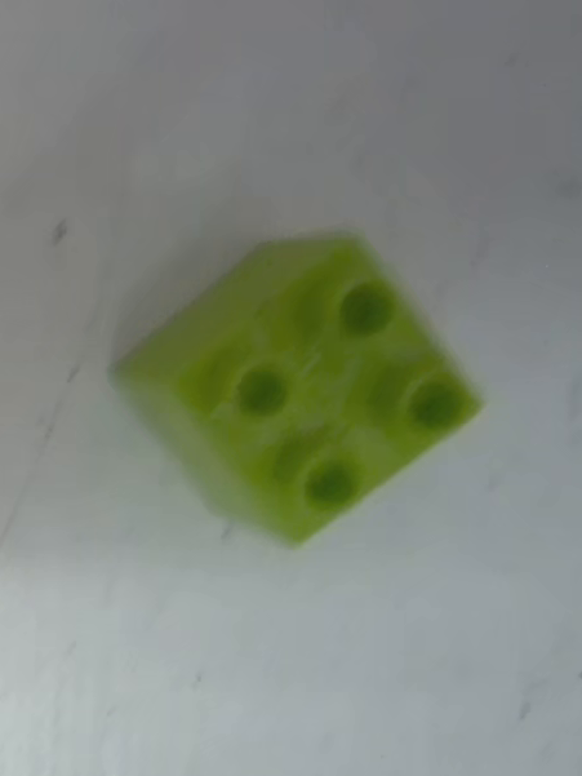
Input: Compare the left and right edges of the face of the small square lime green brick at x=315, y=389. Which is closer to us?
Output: the left edge
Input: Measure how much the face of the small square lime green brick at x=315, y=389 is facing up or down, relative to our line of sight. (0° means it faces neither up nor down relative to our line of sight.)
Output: up by 3 deg
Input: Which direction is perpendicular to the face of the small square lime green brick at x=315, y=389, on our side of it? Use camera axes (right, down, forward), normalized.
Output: (0.63, -0.03, -0.77)
